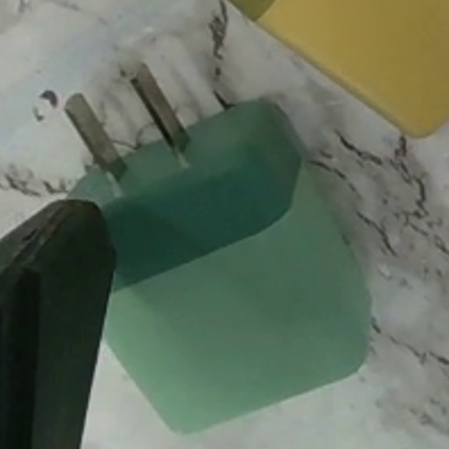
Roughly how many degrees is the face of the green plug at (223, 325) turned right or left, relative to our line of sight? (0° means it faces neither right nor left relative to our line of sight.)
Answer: 6° left
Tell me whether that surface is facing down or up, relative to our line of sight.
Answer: down
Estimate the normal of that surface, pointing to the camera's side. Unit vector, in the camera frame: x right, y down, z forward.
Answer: (-0.09, 0.49, -0.87)
